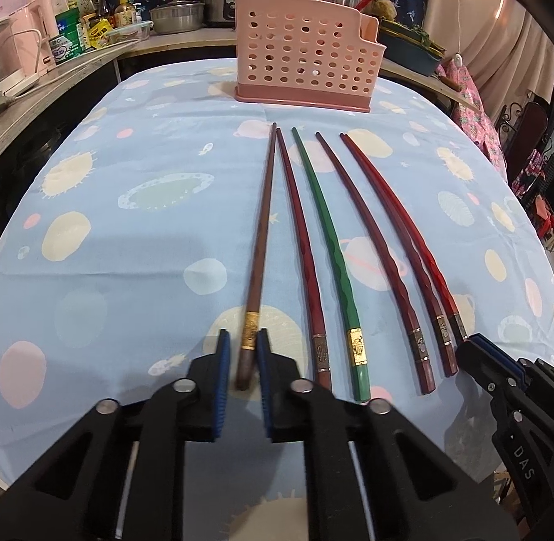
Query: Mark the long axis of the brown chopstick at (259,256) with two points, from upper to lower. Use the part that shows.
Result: (274,122) and (241,390)
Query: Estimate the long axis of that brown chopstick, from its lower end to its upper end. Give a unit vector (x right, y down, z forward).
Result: (0.07, -0.86, 0.50)
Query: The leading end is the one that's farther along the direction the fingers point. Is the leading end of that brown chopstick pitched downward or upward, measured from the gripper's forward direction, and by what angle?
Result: Up by 45°
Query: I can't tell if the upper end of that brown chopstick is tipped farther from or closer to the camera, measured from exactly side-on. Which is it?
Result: Farther
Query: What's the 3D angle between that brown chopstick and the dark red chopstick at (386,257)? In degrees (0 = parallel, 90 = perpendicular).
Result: 16°
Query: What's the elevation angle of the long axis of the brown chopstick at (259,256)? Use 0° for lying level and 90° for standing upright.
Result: 0°
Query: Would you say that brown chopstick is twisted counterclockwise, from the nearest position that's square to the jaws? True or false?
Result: False
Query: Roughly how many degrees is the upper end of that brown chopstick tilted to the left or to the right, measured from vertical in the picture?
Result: Right by 7°
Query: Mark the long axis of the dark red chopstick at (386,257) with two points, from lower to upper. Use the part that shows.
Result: (429,393) and (316,132)
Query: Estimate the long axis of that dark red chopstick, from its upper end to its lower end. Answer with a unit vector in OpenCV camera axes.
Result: (0.20, 0.86, -0.46)
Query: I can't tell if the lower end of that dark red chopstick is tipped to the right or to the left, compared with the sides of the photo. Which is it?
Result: Right
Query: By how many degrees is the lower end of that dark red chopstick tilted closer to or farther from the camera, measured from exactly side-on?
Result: Closer by 30°
